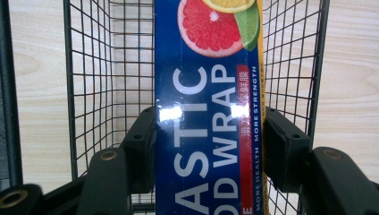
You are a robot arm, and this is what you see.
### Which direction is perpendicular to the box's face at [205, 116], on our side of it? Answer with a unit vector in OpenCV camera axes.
(-0.03, -0.04, -1.00)

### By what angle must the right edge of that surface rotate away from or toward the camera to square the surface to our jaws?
turn it 2 degrees away from the camera

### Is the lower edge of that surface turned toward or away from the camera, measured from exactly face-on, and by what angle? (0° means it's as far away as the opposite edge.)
0 degrees

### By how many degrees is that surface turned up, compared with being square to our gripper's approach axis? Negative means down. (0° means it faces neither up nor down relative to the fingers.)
20

